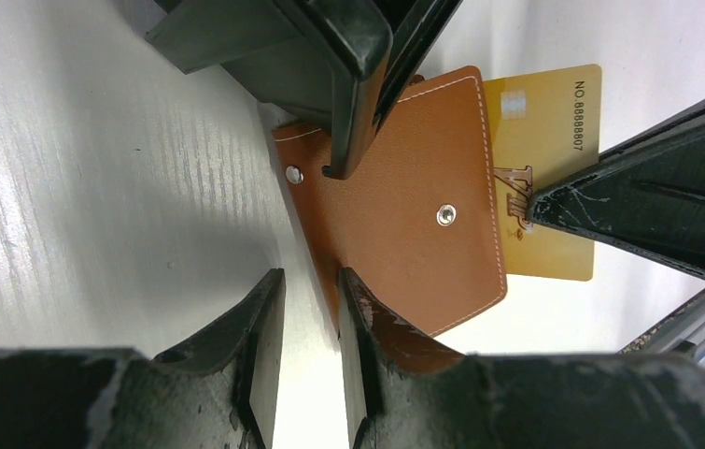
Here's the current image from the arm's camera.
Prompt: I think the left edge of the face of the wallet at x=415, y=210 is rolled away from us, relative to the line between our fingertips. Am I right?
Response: No.

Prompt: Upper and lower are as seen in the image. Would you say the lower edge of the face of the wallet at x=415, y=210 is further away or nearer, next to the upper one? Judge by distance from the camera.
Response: Further away.

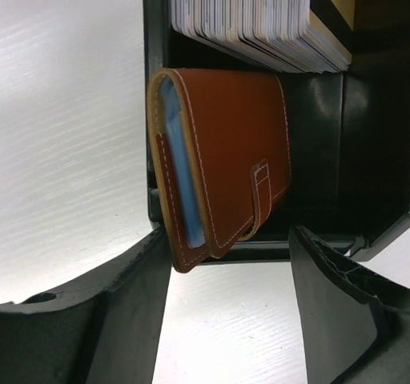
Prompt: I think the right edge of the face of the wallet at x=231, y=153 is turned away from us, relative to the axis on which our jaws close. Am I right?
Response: Yes.

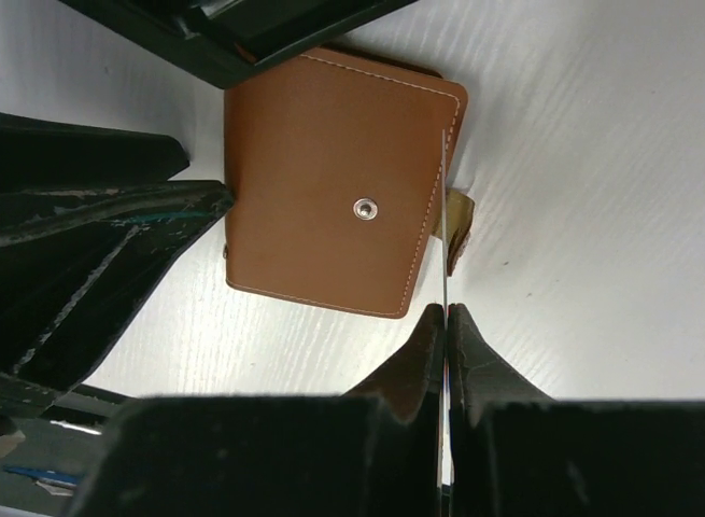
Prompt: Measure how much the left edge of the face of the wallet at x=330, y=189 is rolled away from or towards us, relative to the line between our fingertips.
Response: 2 degrees away.

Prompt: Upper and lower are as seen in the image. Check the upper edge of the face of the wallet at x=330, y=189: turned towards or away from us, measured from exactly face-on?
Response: Towards.

